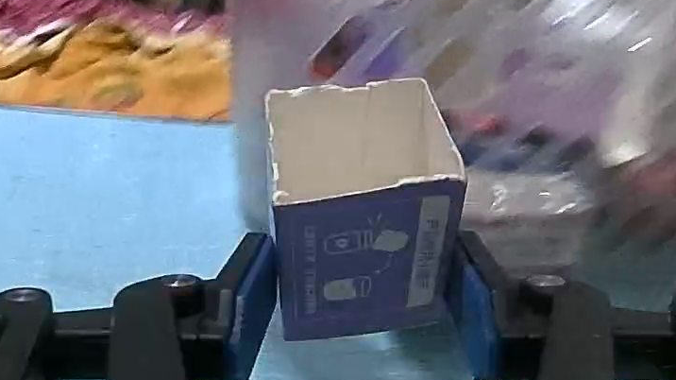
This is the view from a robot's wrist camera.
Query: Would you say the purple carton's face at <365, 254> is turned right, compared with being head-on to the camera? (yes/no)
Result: yes
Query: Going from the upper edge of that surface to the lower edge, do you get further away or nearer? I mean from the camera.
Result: further away
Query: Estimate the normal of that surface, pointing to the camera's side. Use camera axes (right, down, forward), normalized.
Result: x=0.15, y=0.59, z=-0.79
